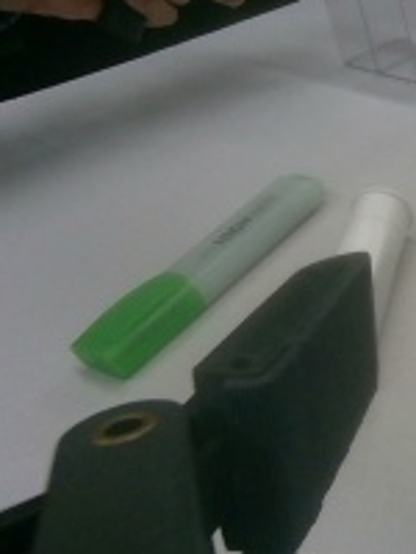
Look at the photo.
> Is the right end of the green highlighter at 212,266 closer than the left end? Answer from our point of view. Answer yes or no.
no
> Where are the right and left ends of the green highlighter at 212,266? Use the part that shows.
315,178 and 92,368
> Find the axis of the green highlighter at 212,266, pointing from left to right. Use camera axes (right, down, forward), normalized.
(0.66, -0.63, 0.41)
